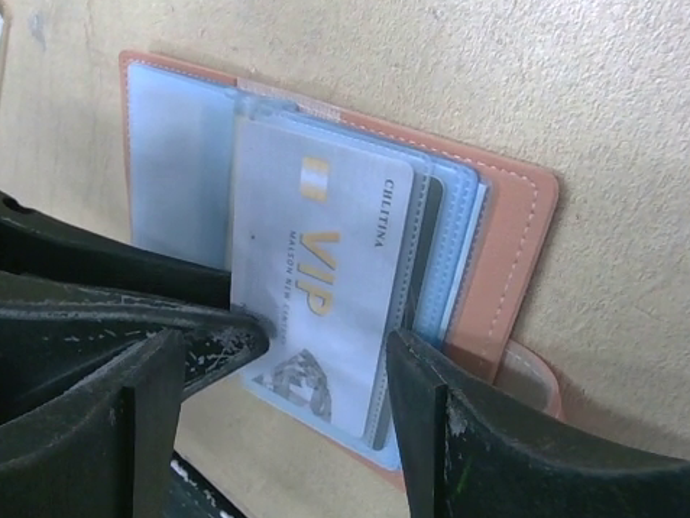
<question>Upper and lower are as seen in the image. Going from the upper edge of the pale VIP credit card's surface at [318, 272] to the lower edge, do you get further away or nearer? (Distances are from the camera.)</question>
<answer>further away</answer>
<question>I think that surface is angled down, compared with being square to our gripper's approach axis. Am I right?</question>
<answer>no</answer>
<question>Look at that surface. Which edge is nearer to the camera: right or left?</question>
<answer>the right edge</answer>
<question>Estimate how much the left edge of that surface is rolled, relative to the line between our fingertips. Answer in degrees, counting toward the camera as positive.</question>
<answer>-37</answer>
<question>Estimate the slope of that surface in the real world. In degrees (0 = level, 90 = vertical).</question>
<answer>7°</answer>
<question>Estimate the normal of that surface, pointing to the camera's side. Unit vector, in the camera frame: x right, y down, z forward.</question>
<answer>[-0.52, 0.28, -0.80]</answer>
